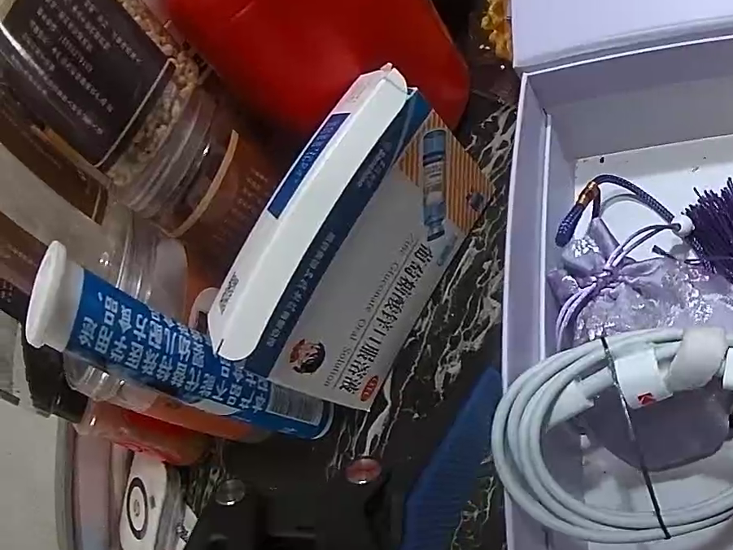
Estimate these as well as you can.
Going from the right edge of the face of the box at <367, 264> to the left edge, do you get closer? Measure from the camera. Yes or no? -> Yes
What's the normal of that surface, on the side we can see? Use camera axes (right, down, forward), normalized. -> [0.57, 0.39, -0.73]
